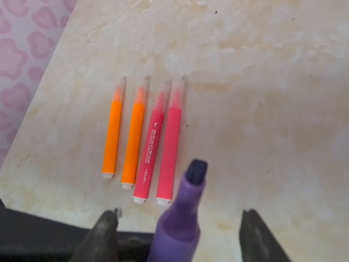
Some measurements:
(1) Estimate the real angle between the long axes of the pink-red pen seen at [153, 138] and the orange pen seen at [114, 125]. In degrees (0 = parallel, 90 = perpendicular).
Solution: 14 degrees
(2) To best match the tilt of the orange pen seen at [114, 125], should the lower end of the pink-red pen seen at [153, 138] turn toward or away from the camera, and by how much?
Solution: Turn it toward the camera by 10 degrees
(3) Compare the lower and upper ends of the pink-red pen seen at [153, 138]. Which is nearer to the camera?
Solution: Lower
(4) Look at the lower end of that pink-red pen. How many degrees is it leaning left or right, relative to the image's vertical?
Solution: Left by 12 degrees
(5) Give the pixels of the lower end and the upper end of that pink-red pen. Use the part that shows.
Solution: [138, 203] and [165, 79]
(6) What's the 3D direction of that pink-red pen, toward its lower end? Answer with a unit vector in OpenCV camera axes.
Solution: x=-0.20, y=0.96, z=-0.21
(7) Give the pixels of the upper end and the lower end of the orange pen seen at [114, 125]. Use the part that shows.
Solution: [120, 76] and [106, 178]
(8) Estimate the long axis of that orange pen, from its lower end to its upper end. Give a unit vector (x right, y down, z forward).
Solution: x=0.02, y=-0.93, z=0.37
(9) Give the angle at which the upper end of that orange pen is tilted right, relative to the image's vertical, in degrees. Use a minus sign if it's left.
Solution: 8
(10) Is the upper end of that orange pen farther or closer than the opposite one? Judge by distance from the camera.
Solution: Farther
